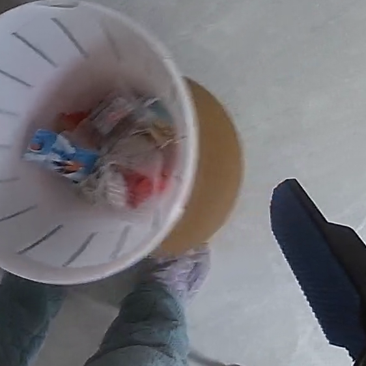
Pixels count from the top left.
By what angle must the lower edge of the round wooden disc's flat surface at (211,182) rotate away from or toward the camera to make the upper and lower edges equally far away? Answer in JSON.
{"turn": "toward", "degrees": 2}
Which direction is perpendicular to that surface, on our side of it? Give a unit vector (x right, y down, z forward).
(-0.10, 0.04, -0.99)
